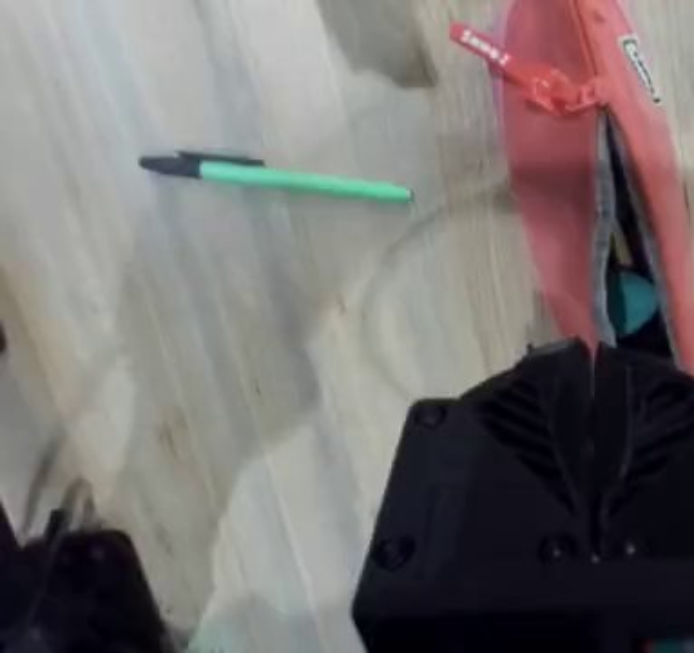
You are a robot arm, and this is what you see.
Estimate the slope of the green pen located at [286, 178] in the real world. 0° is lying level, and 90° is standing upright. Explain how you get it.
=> Ends: right [412, 196]; left [140, 157]
Axis, left to right (right, down, forward): [0.95, 0.13, -0.27]
Up: [-0.29, 0.26, -0.92]
Result: 0 deg
